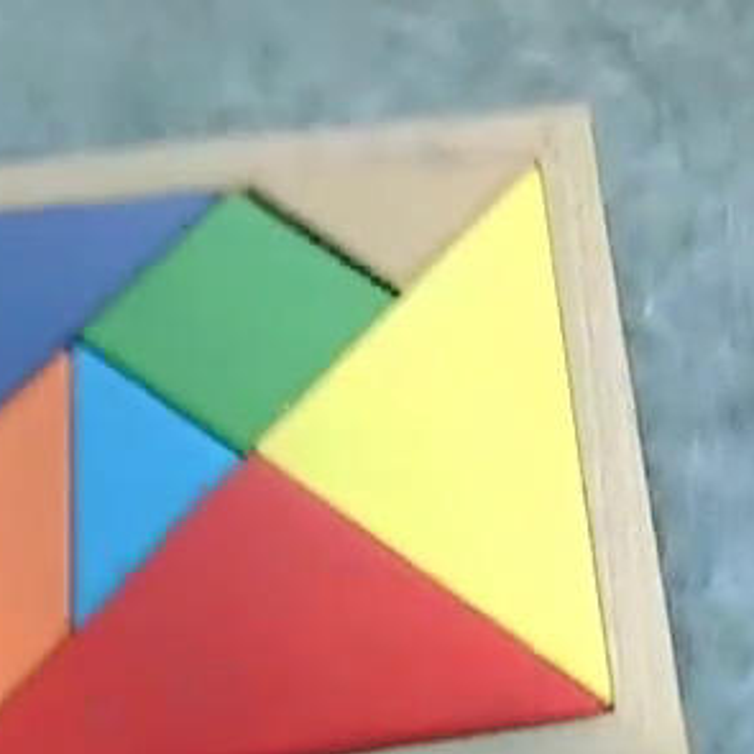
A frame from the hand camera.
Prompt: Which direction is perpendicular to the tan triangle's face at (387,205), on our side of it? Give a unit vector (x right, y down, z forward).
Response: (-0.23, -0.49, -0.84)

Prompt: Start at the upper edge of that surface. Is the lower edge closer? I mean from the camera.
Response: Yes.

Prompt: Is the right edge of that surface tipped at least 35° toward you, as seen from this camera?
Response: No.

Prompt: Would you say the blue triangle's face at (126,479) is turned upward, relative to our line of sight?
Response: Yes.

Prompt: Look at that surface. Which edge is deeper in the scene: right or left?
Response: Left.

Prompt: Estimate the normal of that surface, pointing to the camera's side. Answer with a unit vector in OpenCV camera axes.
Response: (-0.23, -0.48, -0.85)

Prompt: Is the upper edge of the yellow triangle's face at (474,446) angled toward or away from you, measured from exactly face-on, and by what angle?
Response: 26° away.

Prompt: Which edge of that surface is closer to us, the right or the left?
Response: Right.

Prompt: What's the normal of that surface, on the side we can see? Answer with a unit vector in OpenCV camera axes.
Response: (-0.19, -0.49, -0.85)

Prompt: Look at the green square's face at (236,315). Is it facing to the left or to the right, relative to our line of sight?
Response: Left.

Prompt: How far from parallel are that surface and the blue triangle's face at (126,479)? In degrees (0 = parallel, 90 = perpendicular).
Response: 1°.

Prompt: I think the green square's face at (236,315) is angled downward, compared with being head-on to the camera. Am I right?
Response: No.

